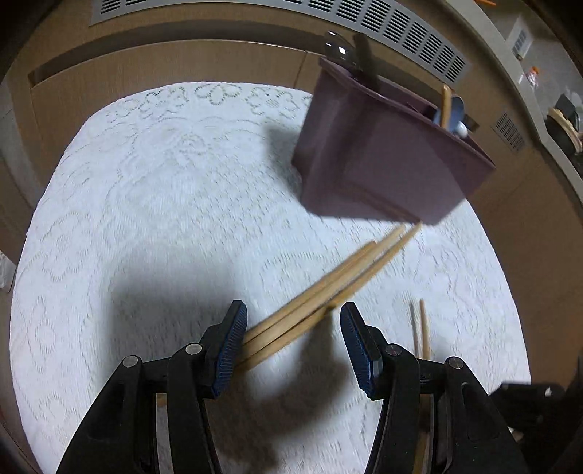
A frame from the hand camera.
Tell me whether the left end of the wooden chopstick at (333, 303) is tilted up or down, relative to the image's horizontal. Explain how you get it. Ends: left (237, 371); right (422, 224)
Result: Down
